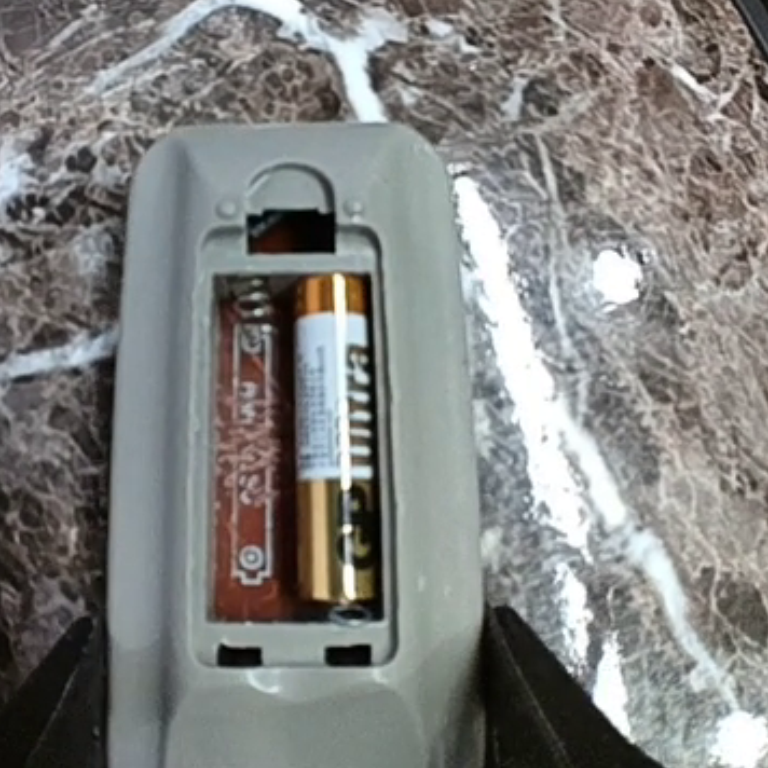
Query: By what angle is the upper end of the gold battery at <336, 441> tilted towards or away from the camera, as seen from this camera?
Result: away by 8°
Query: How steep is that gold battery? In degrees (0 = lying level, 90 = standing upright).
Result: 1°
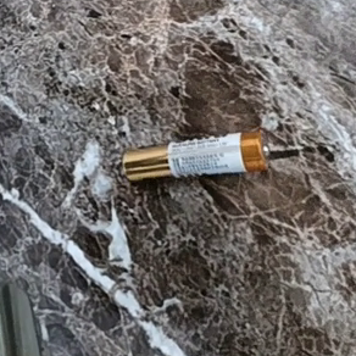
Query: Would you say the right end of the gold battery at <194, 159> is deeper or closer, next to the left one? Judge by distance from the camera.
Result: closer
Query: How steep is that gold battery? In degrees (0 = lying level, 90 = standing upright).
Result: 1°
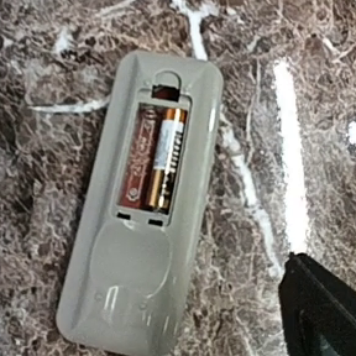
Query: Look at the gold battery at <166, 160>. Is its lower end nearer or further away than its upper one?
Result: nearer
